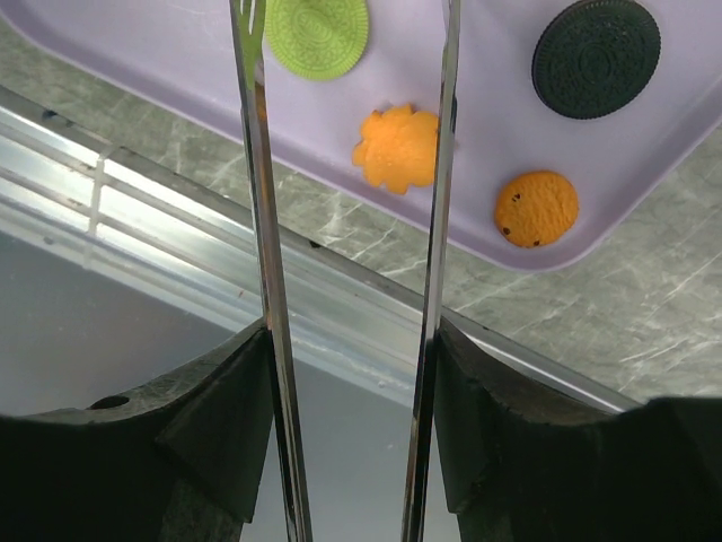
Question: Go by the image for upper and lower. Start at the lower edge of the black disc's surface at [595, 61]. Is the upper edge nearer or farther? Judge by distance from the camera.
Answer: nearer

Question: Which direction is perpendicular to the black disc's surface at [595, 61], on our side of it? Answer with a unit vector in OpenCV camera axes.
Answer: [-0.15, 0.56, -0.81]

